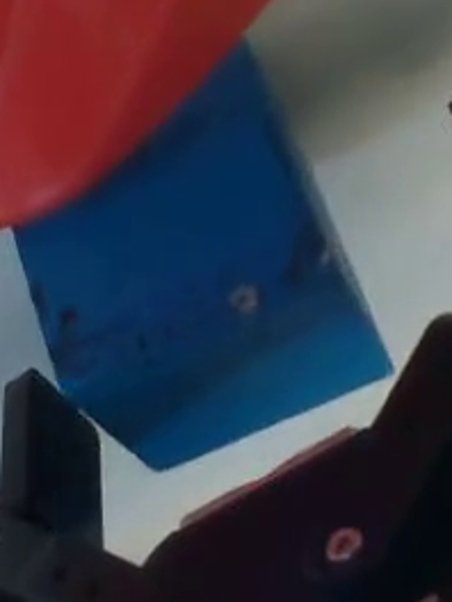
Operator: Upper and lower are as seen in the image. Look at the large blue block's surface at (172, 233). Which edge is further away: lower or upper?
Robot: Upper
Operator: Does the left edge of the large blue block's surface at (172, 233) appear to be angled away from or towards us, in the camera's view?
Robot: Away
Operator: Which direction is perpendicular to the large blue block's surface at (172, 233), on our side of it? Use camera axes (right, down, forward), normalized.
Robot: [-0.29, -0.31, -0.90]
